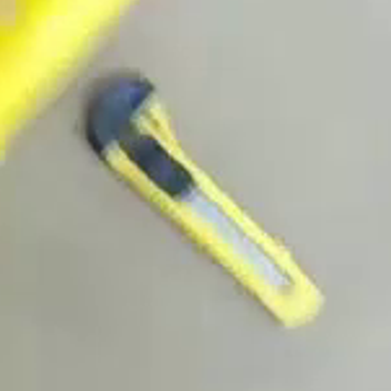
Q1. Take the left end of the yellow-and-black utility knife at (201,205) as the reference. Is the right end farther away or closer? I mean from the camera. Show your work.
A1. Ends: right (310,318); left (87,97)
Axis, left to right (right, down, forward): [0.66, 0.63, 0.42]
Result: farther away

